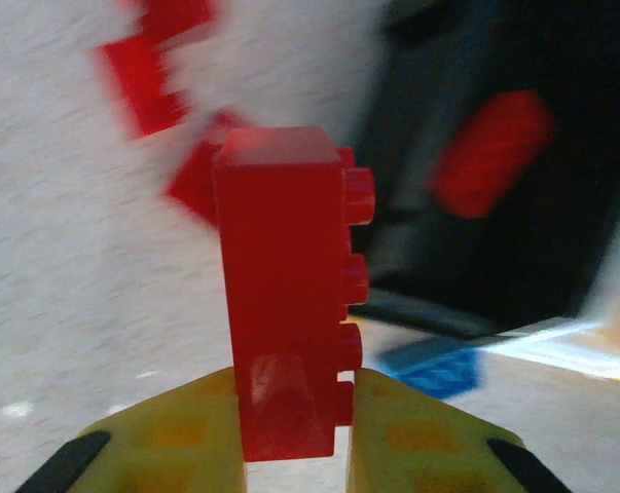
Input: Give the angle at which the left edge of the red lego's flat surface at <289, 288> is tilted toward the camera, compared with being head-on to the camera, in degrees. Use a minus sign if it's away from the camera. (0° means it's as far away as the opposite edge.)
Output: 6
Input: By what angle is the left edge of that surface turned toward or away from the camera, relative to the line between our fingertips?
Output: 6 deg toward.
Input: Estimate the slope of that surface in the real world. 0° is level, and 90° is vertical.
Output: 14 deg.
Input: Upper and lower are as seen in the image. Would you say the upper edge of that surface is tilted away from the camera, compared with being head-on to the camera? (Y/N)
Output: N
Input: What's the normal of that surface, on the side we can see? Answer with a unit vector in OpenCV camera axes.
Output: x=0.14, y=0.38, z=-0.92
